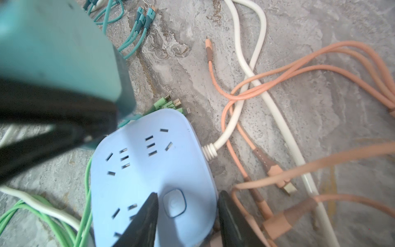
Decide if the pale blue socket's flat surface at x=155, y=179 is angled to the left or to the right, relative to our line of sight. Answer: left
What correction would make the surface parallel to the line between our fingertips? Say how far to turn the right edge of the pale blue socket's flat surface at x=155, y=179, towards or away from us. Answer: turn it away from us by 14°
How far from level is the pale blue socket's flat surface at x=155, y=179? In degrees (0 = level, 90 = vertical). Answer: 1°
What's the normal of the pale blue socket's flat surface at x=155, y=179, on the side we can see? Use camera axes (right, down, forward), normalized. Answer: [-0.16, -0.31, -0.94]
